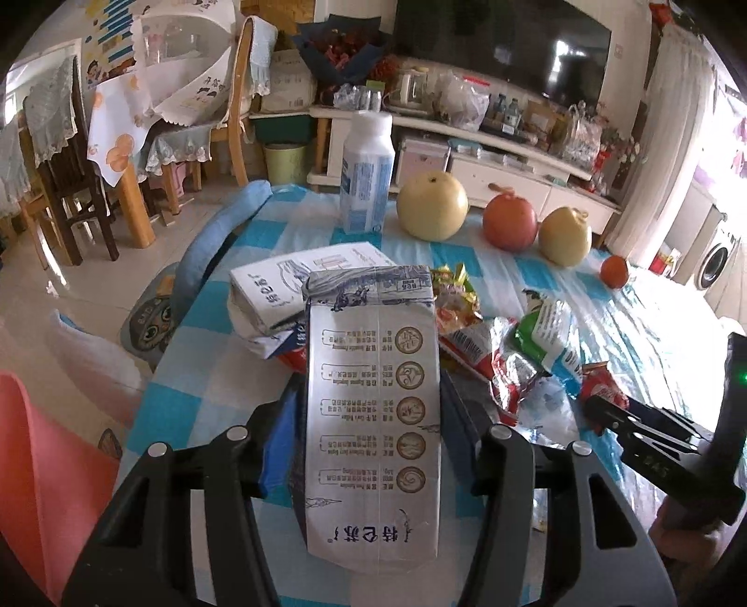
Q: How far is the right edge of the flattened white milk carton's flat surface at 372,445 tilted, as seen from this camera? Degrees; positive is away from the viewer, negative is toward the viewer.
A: 2
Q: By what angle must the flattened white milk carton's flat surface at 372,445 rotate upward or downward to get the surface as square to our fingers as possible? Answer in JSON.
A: {"turn": "down", "degrees": 33}
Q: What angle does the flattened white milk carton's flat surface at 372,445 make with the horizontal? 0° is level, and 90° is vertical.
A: 26 deg
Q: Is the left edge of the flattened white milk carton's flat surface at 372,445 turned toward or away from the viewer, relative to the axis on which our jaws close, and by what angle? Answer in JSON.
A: {"direction": "none", "degrees": 0}
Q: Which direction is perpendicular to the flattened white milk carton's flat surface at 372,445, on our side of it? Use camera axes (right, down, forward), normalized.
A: [0.04, -0.32, -0.95]
